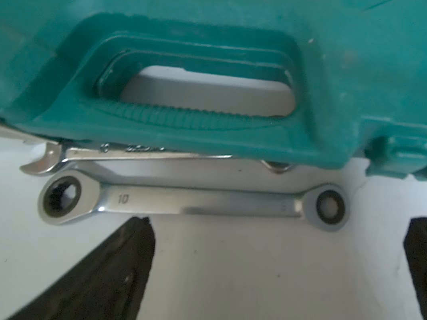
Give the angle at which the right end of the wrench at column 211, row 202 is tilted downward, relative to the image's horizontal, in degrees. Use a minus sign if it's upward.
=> 3
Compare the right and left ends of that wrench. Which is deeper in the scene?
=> left
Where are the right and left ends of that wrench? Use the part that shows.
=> column 349, row 210 and column 40, row 193
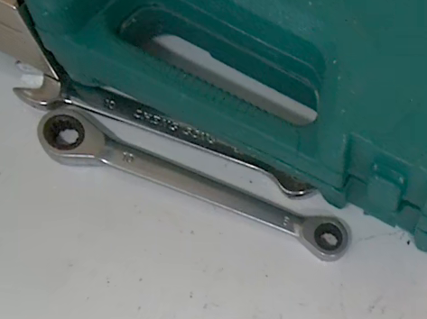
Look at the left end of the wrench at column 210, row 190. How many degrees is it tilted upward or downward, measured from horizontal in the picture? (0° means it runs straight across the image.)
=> up by 22°
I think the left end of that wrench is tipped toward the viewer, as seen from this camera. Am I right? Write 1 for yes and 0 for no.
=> 0
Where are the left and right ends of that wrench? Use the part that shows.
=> column 39, row 121 and column 347, row 246
